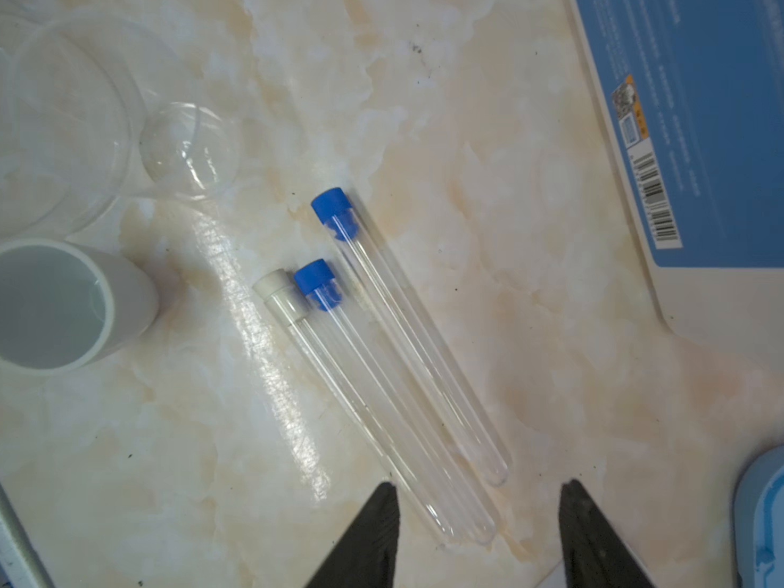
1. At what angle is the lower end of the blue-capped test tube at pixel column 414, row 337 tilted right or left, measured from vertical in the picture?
33° right
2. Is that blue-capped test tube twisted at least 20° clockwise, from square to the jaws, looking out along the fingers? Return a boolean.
false
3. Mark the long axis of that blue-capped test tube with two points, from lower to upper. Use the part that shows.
column 505, row 480 and column 322, row 193
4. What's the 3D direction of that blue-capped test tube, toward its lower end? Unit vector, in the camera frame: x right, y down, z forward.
[0.55, 0.83, 0.03]
